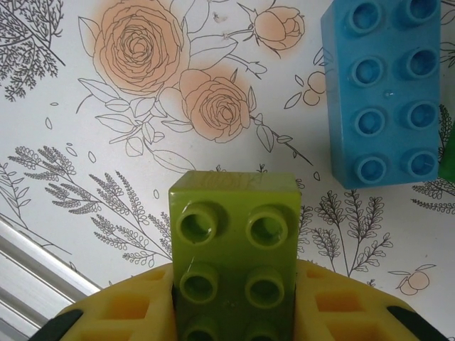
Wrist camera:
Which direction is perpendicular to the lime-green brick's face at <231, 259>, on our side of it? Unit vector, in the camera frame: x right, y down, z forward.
[-0.10, 0.19, -0.98]

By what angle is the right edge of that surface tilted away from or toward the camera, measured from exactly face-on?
5° toward.

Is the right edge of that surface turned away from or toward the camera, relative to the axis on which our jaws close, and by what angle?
5° toward.

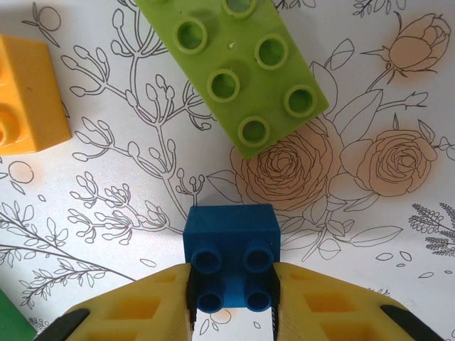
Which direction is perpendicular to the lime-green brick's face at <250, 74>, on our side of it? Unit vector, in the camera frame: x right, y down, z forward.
[-0.03, 0.32, -0.95]

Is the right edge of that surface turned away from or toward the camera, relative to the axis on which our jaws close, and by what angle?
2° toward.

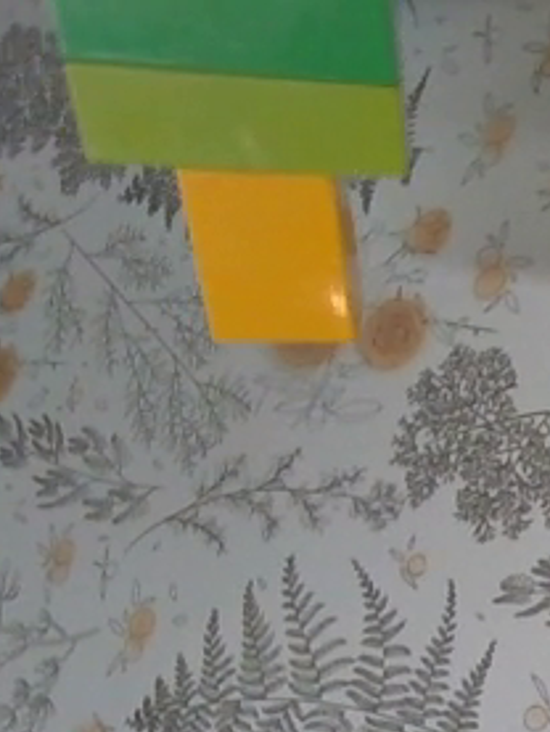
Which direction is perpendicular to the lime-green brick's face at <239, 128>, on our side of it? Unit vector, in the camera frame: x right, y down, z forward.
[-0.07, 0.23, -0.97]

